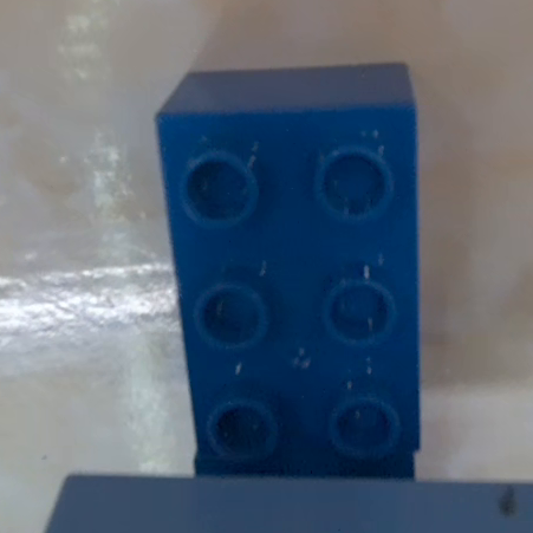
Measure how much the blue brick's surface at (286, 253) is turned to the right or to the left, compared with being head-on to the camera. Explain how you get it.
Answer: Normal (right, down, forward): [-0.09, 0.40, -0.91]
Result: left by 4 degrees
